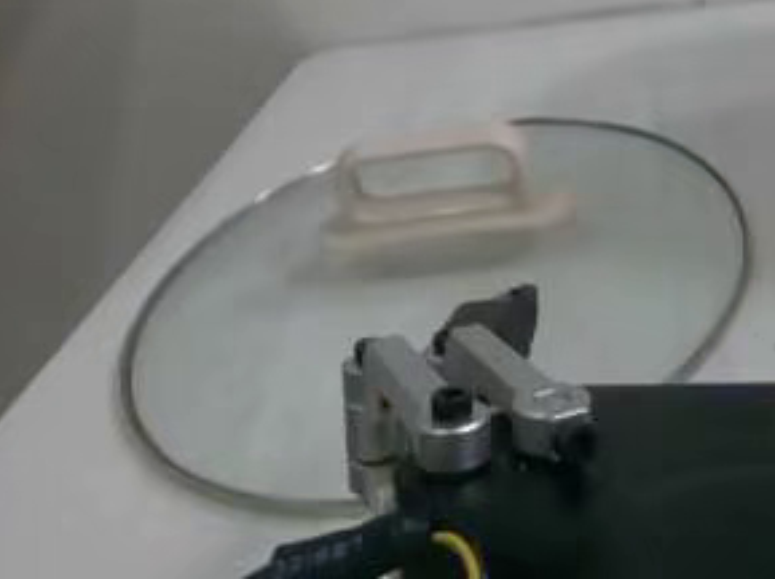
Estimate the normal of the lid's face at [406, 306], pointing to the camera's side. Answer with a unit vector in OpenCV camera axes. x=-0.25, y=-0.79, z=-0.55
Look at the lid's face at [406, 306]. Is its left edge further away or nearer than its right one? further away
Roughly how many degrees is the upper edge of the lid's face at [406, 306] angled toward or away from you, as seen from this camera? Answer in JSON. {"direction": "away", "degrees": 54}
